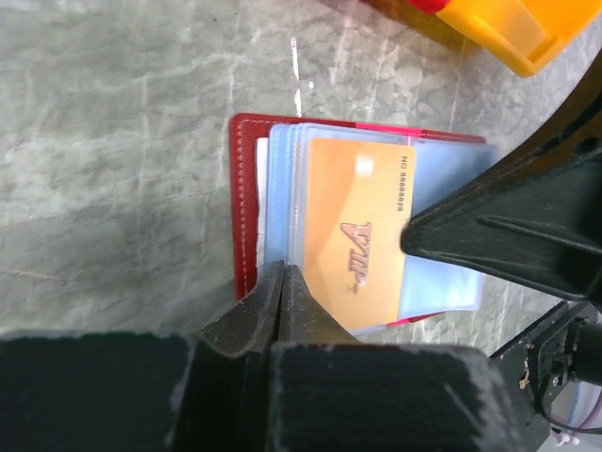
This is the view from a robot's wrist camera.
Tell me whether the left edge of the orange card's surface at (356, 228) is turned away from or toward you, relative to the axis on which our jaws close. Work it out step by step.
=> Normal (right, down, forward): (0.45, 0.15, -0.88)
Line between the fingertips: (1.00, 0.01, 0.00)
Result: toward me
